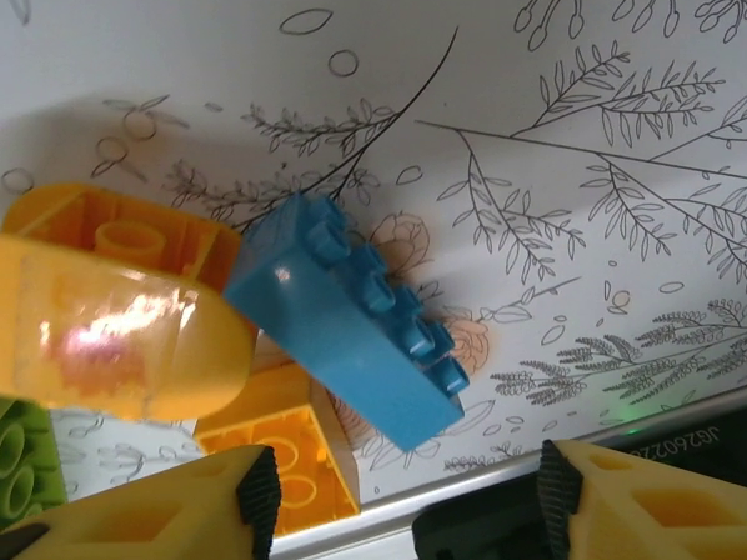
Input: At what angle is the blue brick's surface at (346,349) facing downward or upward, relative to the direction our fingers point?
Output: 2 deg down
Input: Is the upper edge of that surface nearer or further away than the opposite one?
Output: nearer
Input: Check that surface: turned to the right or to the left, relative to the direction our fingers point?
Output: right
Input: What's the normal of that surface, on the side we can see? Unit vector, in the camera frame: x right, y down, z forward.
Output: (0.10, 0.45, -0.89)
